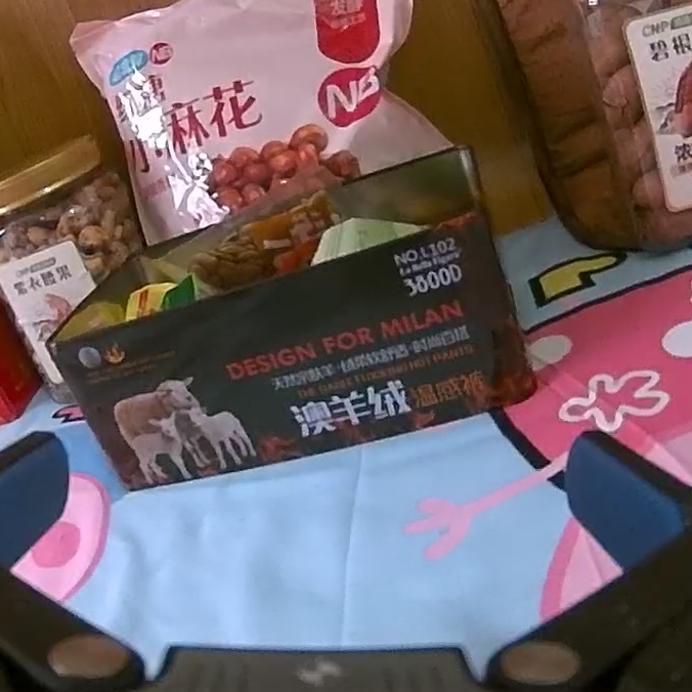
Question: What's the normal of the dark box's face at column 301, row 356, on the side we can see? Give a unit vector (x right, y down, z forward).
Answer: (-0.10, 0.46, -0.88)

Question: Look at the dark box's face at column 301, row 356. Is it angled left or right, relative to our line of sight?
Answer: Left

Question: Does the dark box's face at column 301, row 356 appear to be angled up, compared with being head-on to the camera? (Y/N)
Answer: N

